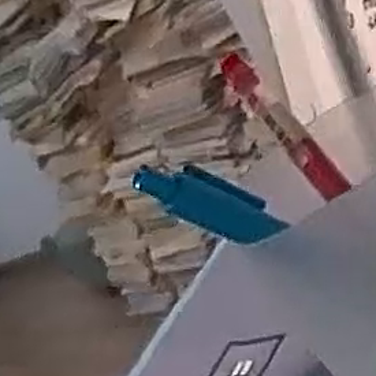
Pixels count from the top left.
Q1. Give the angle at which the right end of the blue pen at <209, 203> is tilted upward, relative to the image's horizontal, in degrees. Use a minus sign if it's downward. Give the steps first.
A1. Ends: right <284, 233>; left <134, 174>
Result: -22

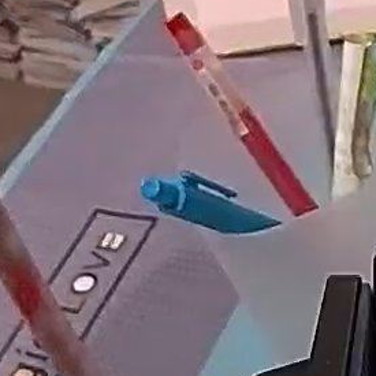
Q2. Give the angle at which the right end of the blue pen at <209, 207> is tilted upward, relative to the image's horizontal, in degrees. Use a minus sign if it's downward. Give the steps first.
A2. Ends: right <278, 229>; left <140, 184>
Result: -18

